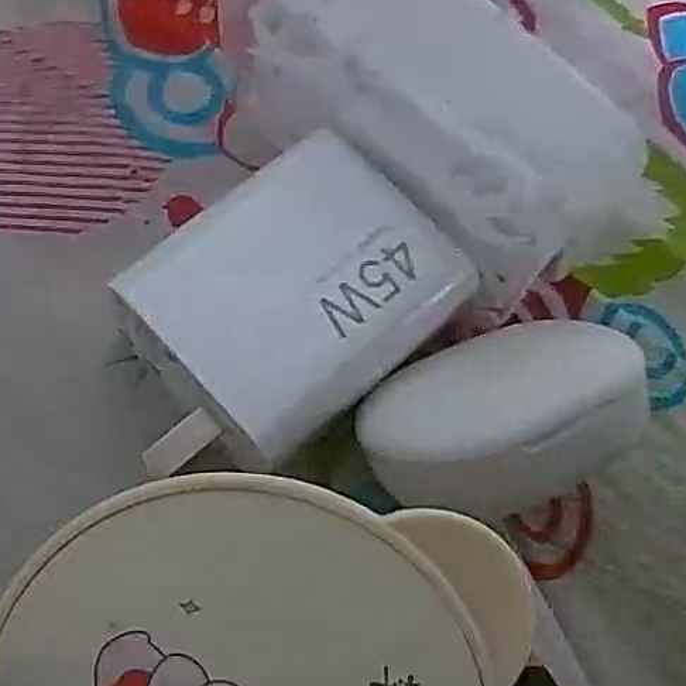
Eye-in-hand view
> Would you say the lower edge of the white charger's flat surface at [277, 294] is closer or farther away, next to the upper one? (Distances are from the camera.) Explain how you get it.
Normal (right, down, forward): [0.15, -0.36, -0.92]
Result: Closer
